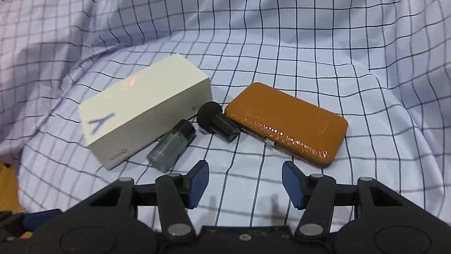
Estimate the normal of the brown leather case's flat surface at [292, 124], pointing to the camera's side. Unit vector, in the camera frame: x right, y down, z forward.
x=-0.13, y=-0.61, z=-0.78
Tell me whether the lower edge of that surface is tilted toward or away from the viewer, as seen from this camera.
toward
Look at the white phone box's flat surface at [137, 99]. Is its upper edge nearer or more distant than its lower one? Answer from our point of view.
more distant
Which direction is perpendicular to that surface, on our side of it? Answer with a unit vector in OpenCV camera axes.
x=-0.06, y=-0.64, z=-0.76
